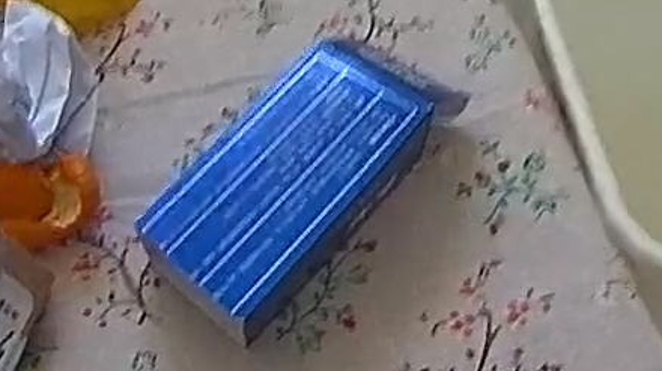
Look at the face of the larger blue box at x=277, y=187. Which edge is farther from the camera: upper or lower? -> the upper edge
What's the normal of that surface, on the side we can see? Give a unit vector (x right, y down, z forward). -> x=-0.06, y=-0.55, z=-0.84
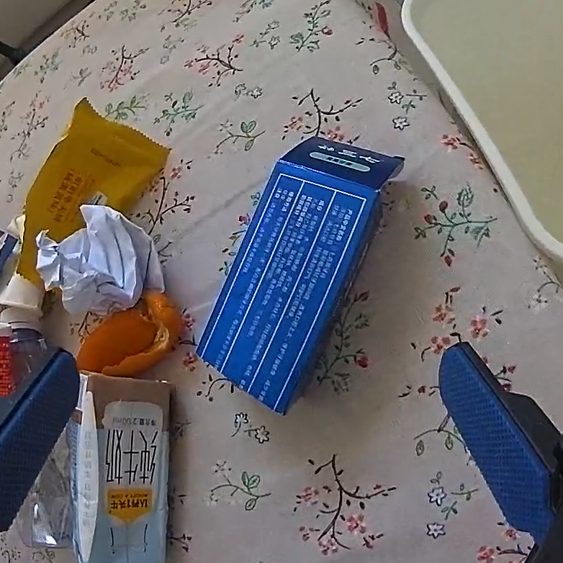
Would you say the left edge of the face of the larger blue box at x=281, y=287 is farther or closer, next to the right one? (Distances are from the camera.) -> farther
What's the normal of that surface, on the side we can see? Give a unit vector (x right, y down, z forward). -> x=-0.37, y=-0.18, z=-0.91
